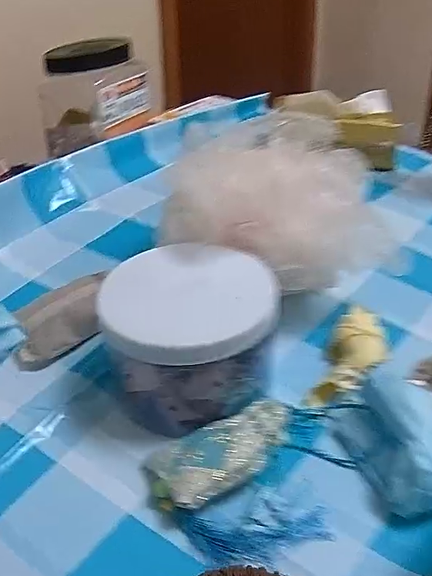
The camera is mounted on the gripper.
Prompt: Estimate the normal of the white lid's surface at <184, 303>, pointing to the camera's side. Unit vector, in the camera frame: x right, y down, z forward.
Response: [-0.03, -0.80, -0.59]

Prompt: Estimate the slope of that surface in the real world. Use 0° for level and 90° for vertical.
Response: 0 deg.

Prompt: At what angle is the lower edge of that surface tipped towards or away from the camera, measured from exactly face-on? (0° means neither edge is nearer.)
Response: 52 deg towards.

